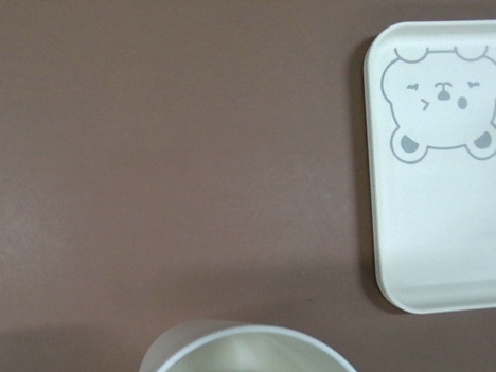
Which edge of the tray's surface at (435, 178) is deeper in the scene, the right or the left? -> Right
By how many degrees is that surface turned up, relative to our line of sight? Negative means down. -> 11
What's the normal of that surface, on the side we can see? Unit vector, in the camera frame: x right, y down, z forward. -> (0.29, -0.17, -0.94)
